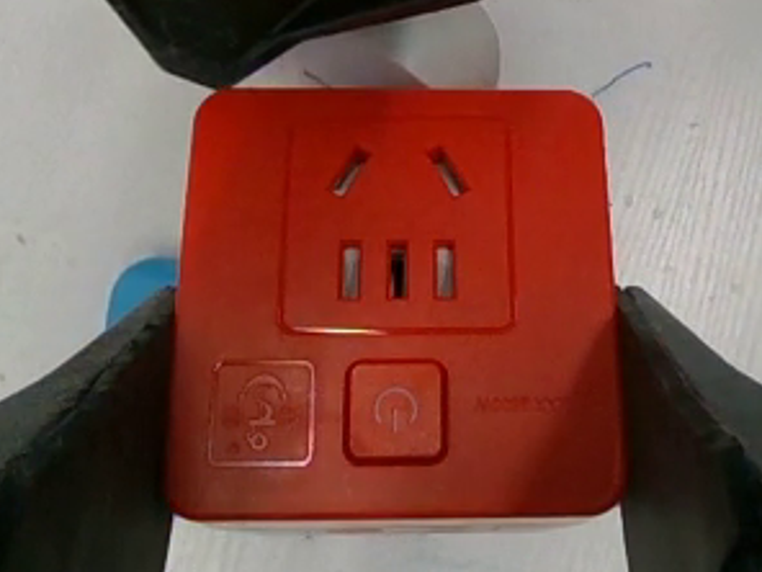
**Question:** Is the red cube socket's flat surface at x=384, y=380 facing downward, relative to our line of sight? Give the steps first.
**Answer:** Normal (right, down, forward): [-0.03, -0.27, -0.96]
Result: No

